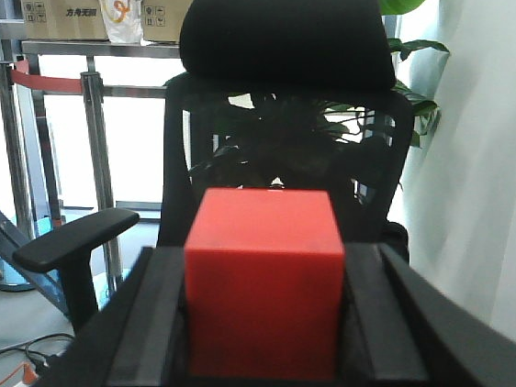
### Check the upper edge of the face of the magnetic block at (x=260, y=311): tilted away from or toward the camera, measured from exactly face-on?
Toward the camera

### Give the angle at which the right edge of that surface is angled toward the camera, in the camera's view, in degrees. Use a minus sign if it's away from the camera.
-3

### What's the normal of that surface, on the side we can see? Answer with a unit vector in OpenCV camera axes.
(0.03, 0.40, -0.92)

